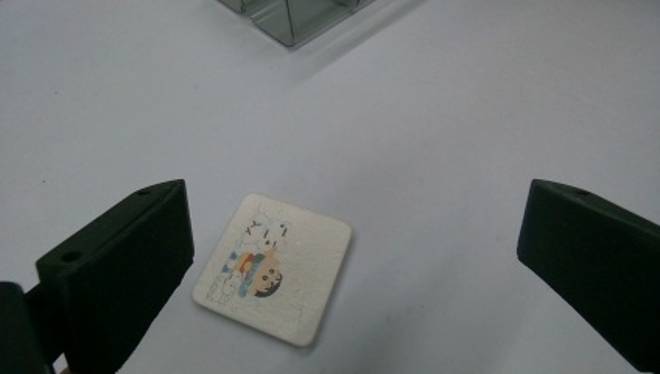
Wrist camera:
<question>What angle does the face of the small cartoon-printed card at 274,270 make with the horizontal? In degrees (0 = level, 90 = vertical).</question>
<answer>2°.</answer>
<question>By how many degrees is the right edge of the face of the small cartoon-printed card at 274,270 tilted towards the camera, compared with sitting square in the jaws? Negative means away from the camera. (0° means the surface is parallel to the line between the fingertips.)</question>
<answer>3</answer>
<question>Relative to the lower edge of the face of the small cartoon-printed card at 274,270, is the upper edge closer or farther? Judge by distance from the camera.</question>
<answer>Farther.</answer>
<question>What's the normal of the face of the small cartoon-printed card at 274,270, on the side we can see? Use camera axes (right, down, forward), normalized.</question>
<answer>[-0.05, -0.48, -0.88]</answer>
